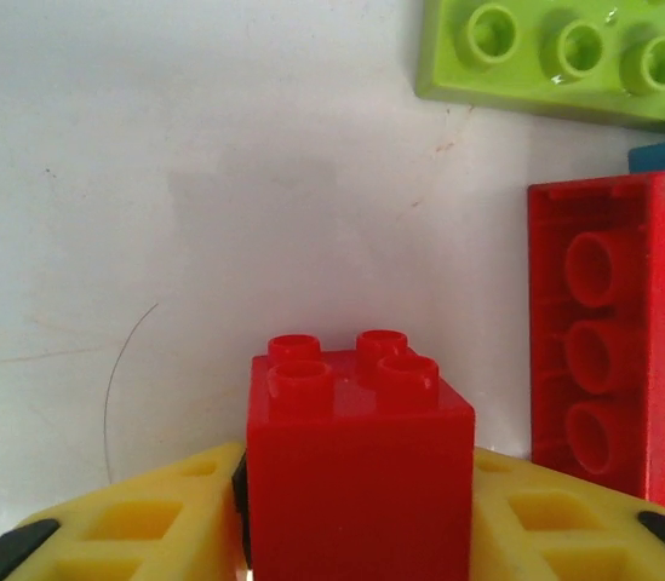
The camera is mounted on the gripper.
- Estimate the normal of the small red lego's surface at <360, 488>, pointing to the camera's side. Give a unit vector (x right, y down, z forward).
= x=0.03, y=0.19, z=-0.98
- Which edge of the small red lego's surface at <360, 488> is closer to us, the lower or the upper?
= the upper edge
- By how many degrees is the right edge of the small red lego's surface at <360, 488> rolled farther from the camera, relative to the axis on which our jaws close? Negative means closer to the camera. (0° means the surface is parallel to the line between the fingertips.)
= 3
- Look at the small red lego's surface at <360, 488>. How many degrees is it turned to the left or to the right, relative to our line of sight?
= 6 degrees to the right
